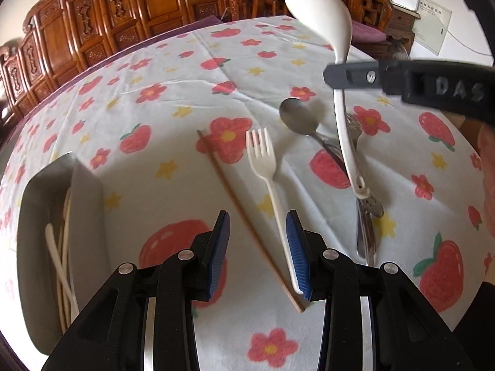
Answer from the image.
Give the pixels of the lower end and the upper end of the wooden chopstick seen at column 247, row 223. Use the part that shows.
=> column 303, row 311 and column 198, row 129
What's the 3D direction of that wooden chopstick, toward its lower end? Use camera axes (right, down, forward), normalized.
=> (0.46, 0.75, -0.47)
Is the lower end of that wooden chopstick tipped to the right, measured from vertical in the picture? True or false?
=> true
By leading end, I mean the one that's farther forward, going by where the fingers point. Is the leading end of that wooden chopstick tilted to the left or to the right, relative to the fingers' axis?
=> to the left
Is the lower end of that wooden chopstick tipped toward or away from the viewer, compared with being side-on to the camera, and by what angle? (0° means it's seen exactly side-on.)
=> 25° toward the viewer
